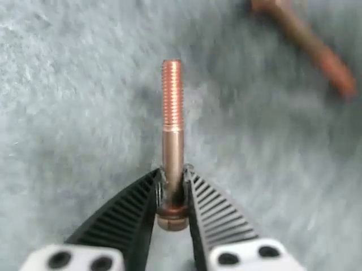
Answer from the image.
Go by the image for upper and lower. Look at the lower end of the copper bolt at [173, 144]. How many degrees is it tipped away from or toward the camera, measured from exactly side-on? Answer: 4° away
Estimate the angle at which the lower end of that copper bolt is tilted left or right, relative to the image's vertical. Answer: 0°
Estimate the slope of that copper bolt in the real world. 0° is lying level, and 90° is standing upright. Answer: 15°
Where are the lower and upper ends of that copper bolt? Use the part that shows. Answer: [173, 230] and [173, 60]
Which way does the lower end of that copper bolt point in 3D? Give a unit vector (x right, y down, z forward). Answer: (0.00, 1.00, 0.03)
